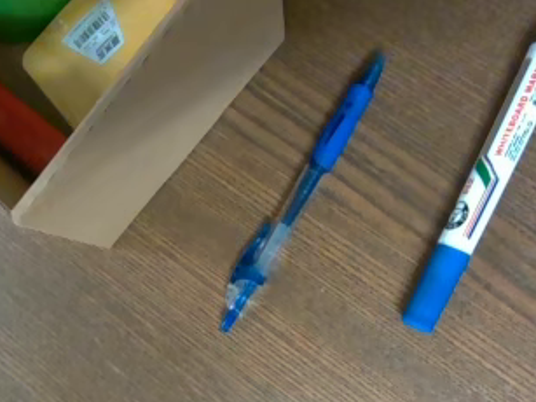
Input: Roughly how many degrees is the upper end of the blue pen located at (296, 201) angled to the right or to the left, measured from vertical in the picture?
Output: 32° to the right
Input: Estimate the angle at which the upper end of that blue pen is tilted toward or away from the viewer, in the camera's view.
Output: 5° away from the viewer
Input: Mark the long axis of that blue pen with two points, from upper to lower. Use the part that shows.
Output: (384, 57) and (218, 328)
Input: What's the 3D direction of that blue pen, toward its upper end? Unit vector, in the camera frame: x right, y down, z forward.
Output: [0.51, -0.86, 0.06]
